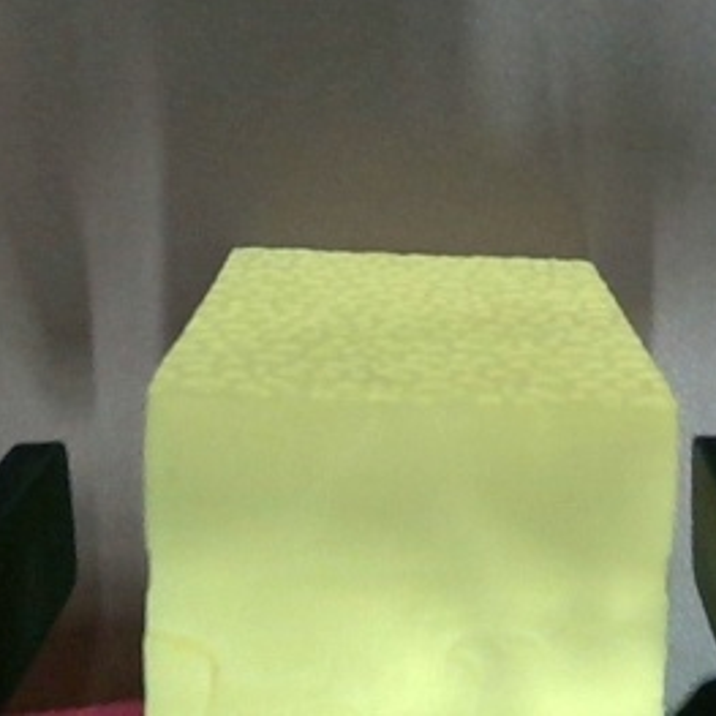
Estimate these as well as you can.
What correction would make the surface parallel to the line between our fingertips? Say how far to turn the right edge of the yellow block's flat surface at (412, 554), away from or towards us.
turn it 2 degrees towards us
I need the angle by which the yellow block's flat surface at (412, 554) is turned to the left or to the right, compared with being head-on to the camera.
0 degrees
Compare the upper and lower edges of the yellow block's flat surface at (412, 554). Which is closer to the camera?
upper
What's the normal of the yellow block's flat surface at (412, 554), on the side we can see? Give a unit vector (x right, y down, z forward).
[-0.05, 0.32, -0.95]
